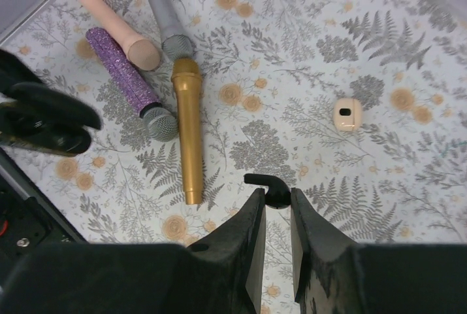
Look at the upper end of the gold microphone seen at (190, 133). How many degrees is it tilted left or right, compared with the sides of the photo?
3° left
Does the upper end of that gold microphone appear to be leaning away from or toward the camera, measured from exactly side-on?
Away from the camera
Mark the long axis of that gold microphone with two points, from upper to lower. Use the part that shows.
(185, 58) and (194, 204)
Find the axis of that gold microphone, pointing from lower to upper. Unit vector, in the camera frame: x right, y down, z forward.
x=-0.07, y=-0.99, z=0.11
